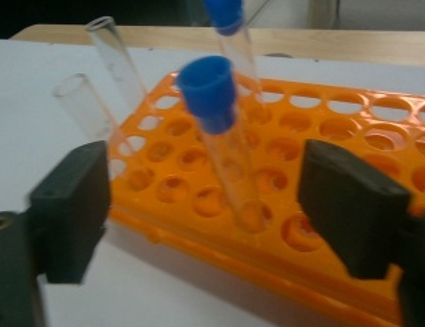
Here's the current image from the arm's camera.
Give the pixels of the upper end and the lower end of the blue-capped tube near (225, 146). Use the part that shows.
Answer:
(197, 59) and (252, 233)
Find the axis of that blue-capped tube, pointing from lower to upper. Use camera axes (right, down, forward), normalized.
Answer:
[-0.24, -0.61, -0.75]
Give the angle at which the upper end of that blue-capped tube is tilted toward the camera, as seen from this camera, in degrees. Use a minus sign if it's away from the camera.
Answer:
52
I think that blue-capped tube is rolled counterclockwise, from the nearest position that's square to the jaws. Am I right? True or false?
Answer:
True.
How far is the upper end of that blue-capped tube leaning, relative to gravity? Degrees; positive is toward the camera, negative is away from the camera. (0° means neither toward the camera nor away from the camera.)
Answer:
2
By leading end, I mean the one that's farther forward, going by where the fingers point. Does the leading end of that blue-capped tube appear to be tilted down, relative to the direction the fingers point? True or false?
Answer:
True.
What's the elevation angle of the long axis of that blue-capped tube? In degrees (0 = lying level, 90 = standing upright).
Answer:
84°.
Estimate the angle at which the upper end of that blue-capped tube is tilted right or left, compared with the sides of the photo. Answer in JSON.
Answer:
{"direction": "left", "degrees": 18}
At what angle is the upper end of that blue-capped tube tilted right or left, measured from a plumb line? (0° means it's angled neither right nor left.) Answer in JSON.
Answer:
{"direction": "left", "degrees": 6}
